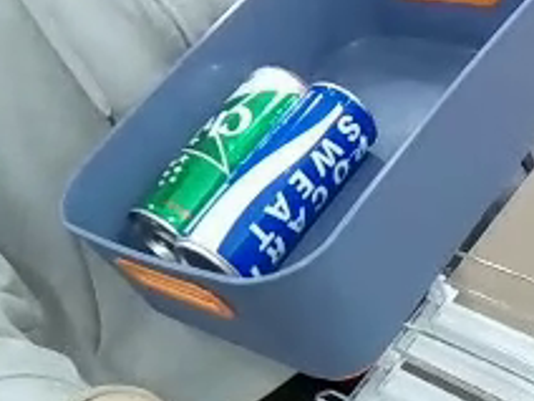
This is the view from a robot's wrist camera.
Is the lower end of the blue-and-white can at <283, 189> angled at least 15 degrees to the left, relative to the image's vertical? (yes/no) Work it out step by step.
Ends: lower <209, 281>; upper <359, 99>
Result: Yes.
